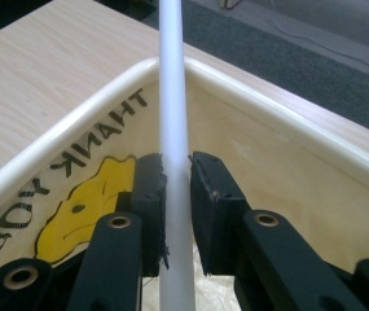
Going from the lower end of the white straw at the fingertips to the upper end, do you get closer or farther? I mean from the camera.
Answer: farther
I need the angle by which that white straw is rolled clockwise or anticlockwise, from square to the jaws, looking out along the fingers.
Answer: anticlockwise by 1 deg
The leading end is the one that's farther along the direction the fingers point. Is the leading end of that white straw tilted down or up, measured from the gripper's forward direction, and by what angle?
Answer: up by 48 deg
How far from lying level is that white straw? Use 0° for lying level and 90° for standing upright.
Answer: 8 deg
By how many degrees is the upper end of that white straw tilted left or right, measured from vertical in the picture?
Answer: left by 3 deg
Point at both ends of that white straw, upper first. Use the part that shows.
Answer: column 167, row 0 and column 184, row 310
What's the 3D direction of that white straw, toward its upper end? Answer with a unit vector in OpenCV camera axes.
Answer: [-0.06, -0.92, 0.40]
